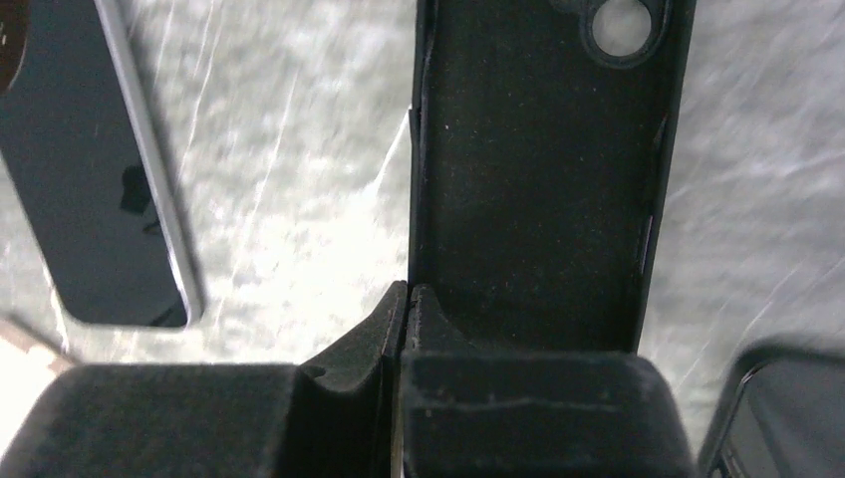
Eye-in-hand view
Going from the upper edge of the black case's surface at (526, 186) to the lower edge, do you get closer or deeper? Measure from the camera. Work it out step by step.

Normal (right, down, forward): (-0.19, 0.28, -0.94)
Result: Deeper

